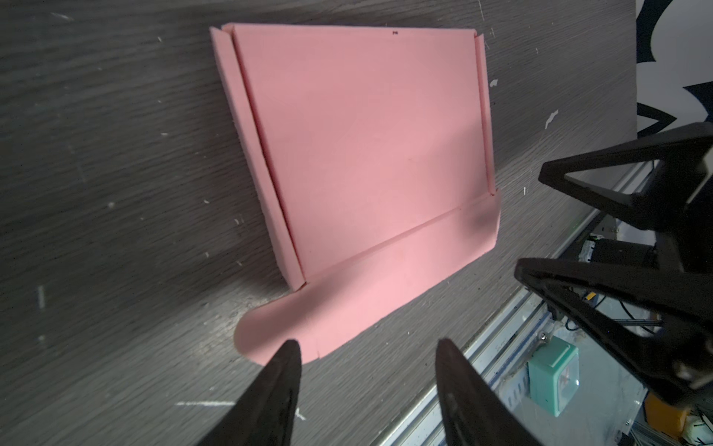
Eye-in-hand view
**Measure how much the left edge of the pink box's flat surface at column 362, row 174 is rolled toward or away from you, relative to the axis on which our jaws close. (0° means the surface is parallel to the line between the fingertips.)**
Toward me by 29°.

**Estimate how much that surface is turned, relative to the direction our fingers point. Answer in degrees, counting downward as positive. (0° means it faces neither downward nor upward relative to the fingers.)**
-21

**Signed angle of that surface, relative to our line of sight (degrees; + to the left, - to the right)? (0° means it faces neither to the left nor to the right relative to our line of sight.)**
-29

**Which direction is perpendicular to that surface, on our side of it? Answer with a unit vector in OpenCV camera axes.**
x=0.47, y=0.11, z=-0.88

